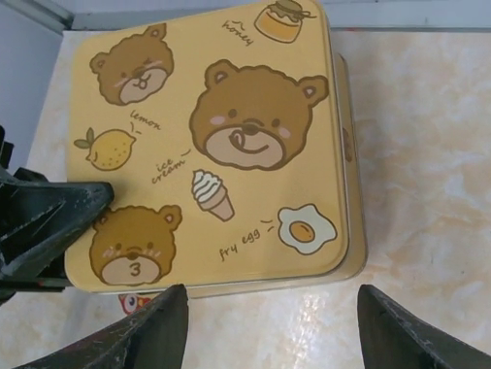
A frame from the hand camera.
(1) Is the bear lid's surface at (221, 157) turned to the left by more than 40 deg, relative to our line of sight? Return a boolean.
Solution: false
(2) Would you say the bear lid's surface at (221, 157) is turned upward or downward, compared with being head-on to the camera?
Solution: up
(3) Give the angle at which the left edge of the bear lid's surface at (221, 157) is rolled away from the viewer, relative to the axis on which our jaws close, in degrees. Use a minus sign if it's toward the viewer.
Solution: 14
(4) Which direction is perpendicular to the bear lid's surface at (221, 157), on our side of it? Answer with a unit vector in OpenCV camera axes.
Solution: [-0.31, -0.23, -0.92]
